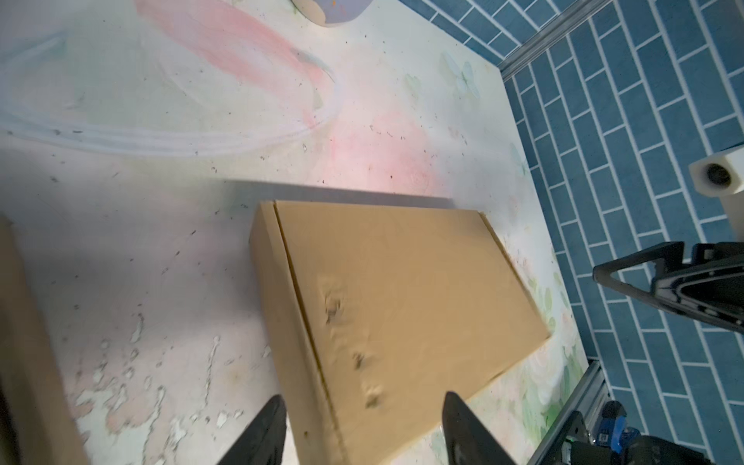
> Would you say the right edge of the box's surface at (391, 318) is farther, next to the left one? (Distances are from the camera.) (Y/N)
Y
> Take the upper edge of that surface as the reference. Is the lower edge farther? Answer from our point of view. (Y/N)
N
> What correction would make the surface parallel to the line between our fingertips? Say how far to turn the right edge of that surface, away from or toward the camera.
Turn it toward the camera by 29°
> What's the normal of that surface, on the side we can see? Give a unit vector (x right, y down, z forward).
[0.53, -0.52, -0.68]
